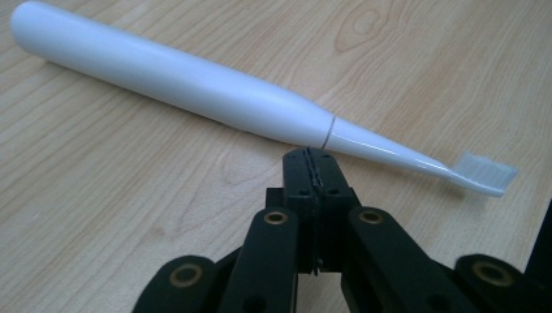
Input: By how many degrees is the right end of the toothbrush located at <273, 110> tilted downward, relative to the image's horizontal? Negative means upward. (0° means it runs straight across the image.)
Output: 19
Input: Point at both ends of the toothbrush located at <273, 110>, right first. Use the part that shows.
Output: <506, 191> and <10, 19>
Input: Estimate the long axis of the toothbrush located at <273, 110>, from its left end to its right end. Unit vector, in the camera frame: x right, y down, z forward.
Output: x=0.94, y=0.33, z=-0.02
